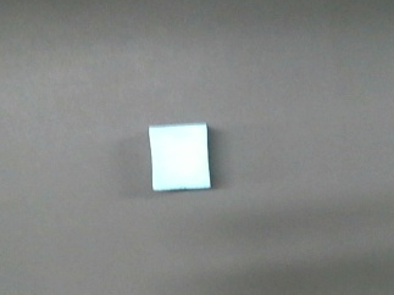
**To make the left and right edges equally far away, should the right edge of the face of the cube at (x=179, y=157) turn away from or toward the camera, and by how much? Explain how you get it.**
Normal (right, down, forward): (-0.02, 0.07, -1.00)
Result: turn it 3 degrees away from the camera

